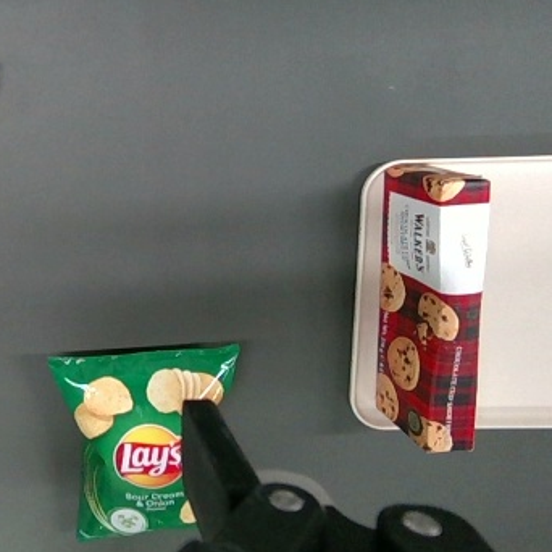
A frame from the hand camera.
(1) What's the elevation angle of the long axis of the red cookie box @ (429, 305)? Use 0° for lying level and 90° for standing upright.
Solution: 3 degrees
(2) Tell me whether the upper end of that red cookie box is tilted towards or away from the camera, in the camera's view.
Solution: towards
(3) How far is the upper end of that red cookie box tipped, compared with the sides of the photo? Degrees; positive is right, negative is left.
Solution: 3
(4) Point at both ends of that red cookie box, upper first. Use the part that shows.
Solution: (436, 167) and (421, 450)
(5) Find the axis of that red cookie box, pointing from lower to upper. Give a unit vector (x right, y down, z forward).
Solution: (0.04, -0.97, -0.24)
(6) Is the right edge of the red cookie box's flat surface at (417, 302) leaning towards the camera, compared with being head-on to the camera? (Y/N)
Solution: Y
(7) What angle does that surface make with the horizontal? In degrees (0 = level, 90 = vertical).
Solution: 89 degrees
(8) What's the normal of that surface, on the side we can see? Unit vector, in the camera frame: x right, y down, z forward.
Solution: (-0.94, 0.06, -0.33)
